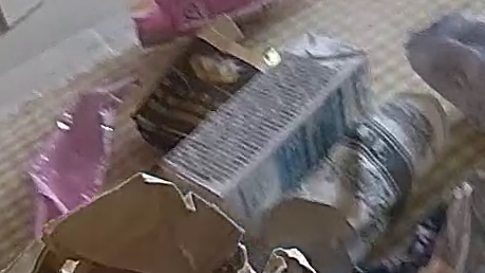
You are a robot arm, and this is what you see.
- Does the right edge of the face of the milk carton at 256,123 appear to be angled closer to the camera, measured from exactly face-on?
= yes
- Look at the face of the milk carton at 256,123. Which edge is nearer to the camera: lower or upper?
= lower
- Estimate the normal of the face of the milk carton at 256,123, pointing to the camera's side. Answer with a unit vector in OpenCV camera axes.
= [-0.18, -0.71, -0.68]
